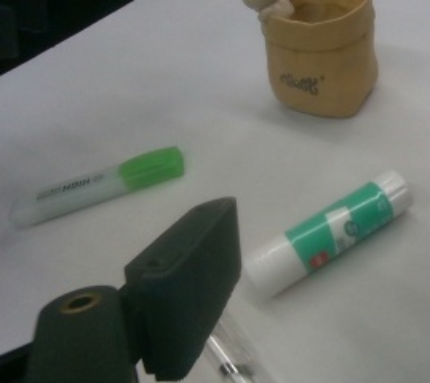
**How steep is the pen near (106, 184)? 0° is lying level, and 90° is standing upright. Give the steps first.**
Ends: right (183, 158); left (8, 215)
Axis, left to right (right, down, forward): (0.92, -0.33, -0.22)
Up: (-0.39, -0.61, -0.69)
Result: 1 deg

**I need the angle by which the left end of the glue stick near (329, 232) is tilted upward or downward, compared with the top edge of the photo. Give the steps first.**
Ends: left (249, 281); right (406, 184)
Result: 32 deg downward

